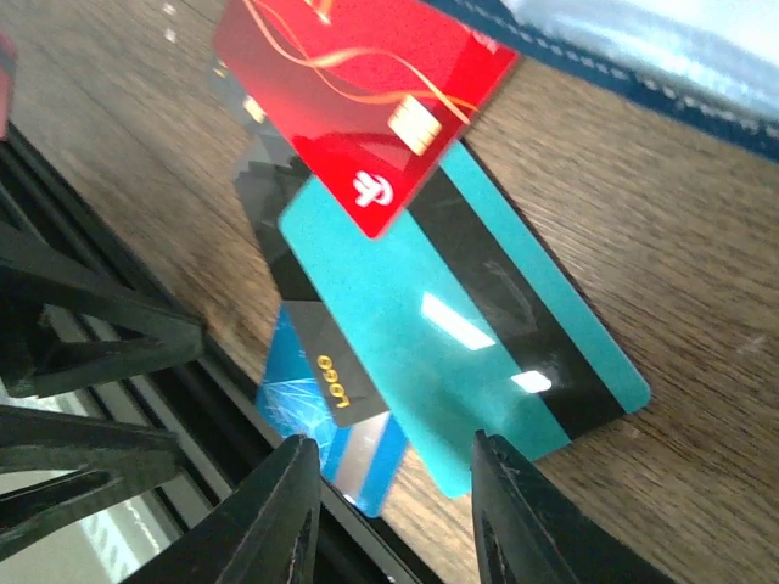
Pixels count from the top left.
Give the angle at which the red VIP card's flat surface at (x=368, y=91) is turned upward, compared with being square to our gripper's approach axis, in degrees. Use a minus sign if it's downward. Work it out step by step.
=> Normal (right, down, forward): (-0.60, 0.12, -0.79)
Fingers: (0.01, -0.42, 0.91)
Result: 16
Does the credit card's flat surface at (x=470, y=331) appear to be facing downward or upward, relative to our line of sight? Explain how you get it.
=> Normal (right, down, forward): (-0.58, 0.13, -0.80)
Result: Downward.
